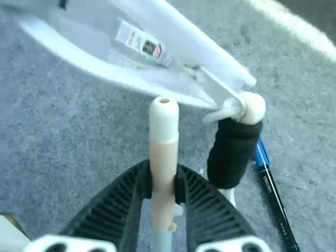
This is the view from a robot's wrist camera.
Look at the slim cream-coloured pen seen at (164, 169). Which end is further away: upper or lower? Lower.
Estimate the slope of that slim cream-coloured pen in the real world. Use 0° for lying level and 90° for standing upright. 47 deg.
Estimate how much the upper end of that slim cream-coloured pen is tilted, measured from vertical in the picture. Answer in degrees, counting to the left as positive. -1
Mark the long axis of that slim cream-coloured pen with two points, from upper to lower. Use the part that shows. (165, 97) and (162, 251)
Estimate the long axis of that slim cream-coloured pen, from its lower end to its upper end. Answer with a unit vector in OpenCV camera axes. x=0.02, y=-0.93, z=-0.36
